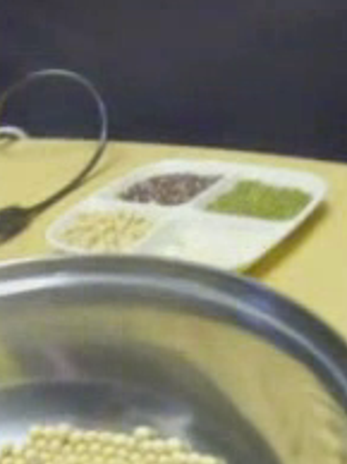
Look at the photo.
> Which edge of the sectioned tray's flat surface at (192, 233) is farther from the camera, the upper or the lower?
the upper edge
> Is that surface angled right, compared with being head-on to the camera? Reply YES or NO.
NO
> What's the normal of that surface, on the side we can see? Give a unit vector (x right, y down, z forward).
[-0.10, -0.88, -0.46]
